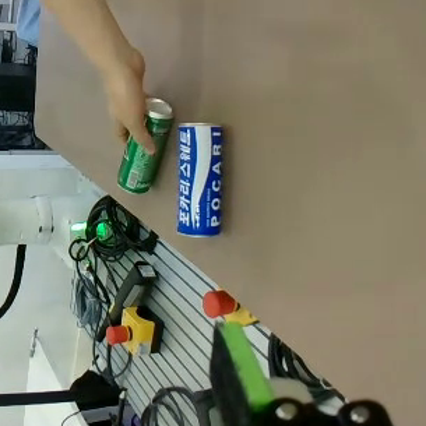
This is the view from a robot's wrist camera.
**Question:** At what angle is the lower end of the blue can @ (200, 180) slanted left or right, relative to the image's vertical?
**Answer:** left by 4°

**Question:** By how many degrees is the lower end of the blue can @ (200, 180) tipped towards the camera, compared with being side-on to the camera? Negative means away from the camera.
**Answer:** -4

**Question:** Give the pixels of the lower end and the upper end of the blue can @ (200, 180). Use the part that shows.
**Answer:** (196, 236) and (203, 123)

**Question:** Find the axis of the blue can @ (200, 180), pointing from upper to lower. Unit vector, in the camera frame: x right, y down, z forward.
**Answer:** [-0.08, 0.99, 0.13]

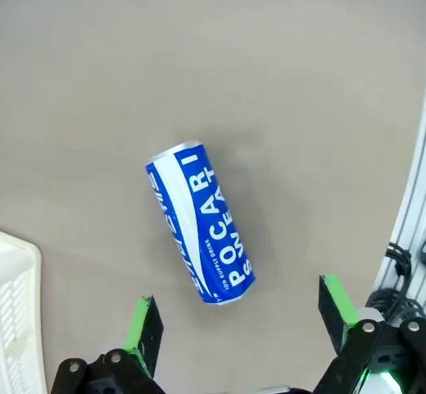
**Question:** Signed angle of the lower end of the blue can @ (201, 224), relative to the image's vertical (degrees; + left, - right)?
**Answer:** -21

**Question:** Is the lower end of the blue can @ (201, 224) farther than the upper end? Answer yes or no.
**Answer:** yes

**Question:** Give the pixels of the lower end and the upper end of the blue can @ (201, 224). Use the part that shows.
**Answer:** (231, 301) and (173, 147)

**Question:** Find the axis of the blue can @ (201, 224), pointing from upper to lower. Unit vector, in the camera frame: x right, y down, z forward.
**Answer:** [0.34, 0.93, 0.12]

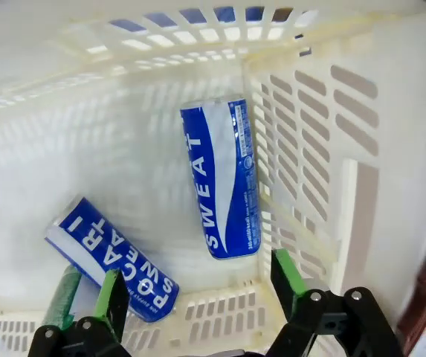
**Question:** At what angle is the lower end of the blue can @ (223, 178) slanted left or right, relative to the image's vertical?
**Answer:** right by 8°

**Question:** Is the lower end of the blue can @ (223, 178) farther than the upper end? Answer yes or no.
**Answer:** yes

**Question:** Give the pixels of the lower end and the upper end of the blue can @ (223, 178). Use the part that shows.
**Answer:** (232, 257) and (211, 98)

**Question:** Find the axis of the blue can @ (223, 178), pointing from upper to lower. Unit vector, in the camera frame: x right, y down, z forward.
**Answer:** [0.14, 0.94, 0.31]

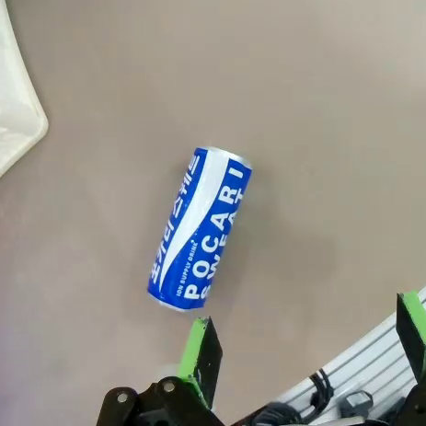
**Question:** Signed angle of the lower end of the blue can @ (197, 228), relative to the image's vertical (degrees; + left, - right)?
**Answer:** 19

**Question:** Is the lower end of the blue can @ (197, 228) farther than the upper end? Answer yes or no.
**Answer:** yes

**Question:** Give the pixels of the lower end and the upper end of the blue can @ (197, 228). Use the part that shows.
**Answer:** (171, 307) and (225, 151)

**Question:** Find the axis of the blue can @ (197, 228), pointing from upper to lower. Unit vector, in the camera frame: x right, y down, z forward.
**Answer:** [-0.34, 0.94, 0.08]

